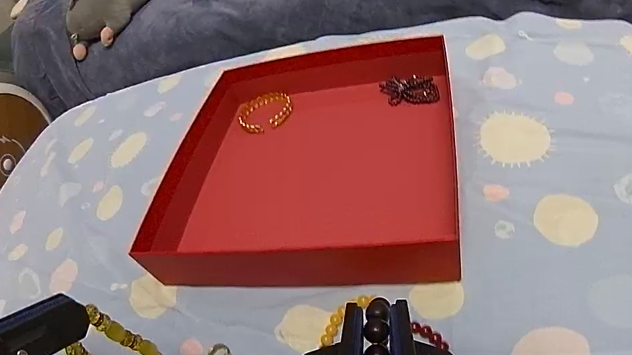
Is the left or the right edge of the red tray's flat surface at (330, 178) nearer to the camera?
right
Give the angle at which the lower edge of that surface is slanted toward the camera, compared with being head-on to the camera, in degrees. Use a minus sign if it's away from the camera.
44
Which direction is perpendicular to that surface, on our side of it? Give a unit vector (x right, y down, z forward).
[-0.31, -0.67, -0.68]
